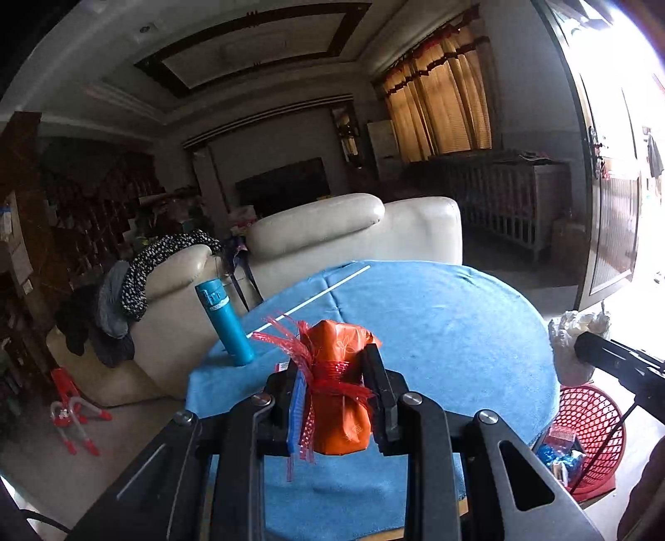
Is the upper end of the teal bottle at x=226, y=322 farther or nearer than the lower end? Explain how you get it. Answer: Ends: upper x=207, y=280; lower x=248, y=364
Axis, lower to upper (right, down, forward): x=-0.22, y=-0.90, z=-0.38
Result: nearer
